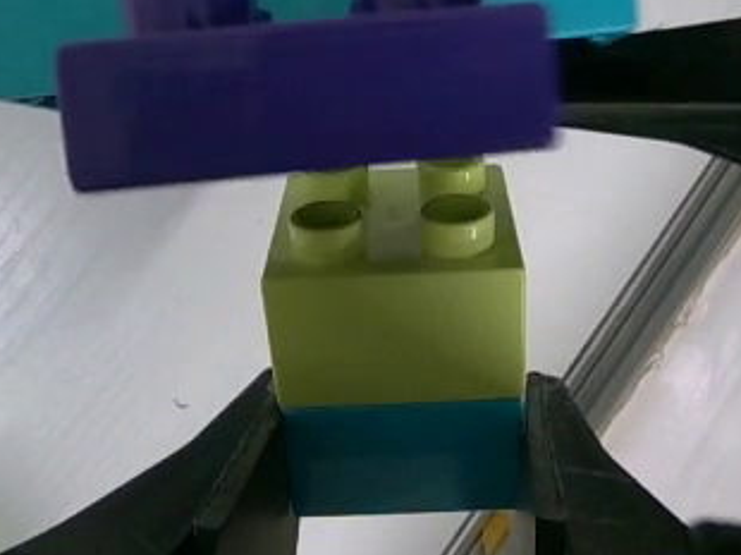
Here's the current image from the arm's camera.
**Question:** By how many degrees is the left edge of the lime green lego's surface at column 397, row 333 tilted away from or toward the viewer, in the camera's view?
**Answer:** 0°.

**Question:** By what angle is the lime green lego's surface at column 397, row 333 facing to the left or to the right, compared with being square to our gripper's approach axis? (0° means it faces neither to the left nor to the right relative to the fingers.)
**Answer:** Right by 1°.

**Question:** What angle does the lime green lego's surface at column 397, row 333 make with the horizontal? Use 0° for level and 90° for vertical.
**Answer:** 41°.

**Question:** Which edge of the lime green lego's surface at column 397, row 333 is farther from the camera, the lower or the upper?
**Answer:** Lower.

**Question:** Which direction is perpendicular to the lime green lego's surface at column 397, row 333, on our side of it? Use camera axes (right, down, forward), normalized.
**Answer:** [-0.03, 0.46, -0.89]

